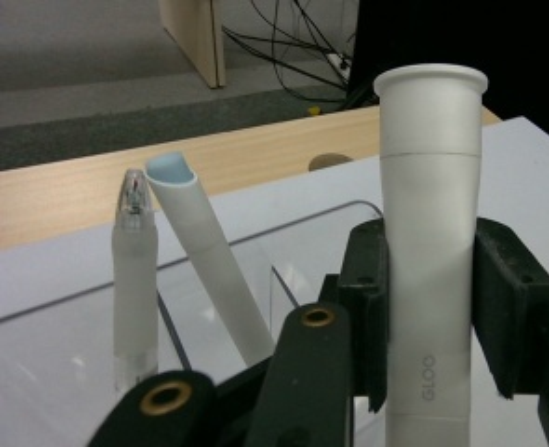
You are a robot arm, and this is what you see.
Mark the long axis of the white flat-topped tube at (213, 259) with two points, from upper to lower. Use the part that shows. (160, 155) and (264, 357)
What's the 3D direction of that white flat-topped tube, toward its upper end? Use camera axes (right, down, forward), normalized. [-0.33, -0.85, -0.41]
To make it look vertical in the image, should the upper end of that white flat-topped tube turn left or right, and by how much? turn it right by 27 deg
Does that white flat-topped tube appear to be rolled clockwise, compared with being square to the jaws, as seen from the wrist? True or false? false
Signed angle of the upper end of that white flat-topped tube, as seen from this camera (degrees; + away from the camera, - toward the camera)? -27
